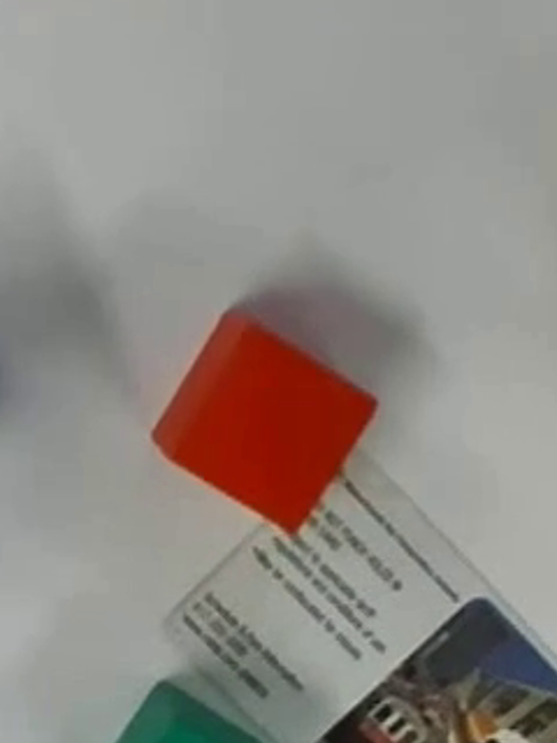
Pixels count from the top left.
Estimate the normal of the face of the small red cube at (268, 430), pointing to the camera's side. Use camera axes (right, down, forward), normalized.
(0.13, 0.12, -0.98)
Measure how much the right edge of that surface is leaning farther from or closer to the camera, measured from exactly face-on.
farther from the camera by 7°
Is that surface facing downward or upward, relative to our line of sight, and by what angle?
downward by 9°
